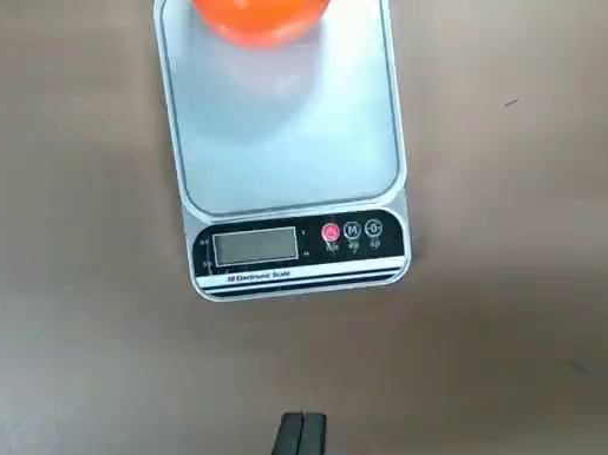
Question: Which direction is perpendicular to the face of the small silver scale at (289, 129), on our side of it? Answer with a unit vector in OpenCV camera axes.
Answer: [0.03, -0.06, -1.00]

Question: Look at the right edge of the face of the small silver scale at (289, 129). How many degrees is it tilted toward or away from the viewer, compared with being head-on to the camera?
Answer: 0°

